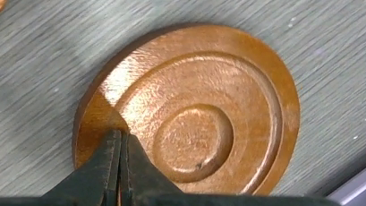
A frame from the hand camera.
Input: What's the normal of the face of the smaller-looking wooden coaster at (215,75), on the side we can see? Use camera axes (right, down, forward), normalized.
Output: (0.38, 0.31, -0.87)
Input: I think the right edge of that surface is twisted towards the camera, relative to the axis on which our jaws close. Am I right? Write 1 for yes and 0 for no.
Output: 0
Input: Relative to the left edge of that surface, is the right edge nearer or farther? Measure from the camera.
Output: farther
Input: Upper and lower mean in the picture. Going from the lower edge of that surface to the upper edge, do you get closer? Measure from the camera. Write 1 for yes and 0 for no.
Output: 1
